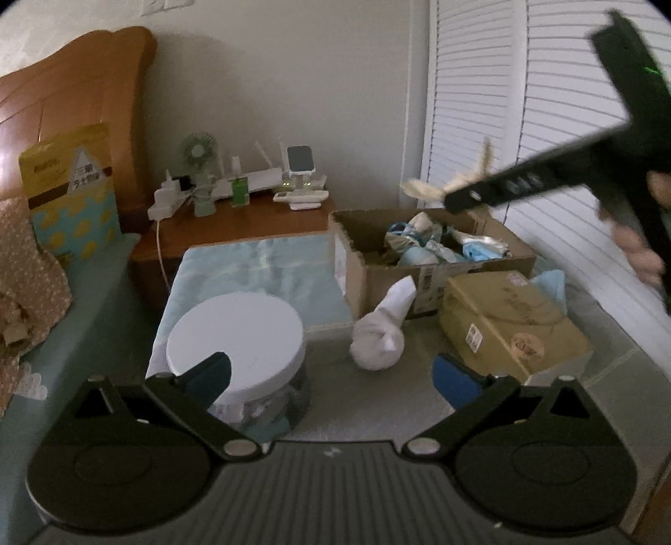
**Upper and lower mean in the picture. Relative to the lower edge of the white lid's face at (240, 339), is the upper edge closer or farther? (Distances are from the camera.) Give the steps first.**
Normal (right, down, forward): x=0.01, y=-0.84, z=-0.55
Result: Farther.

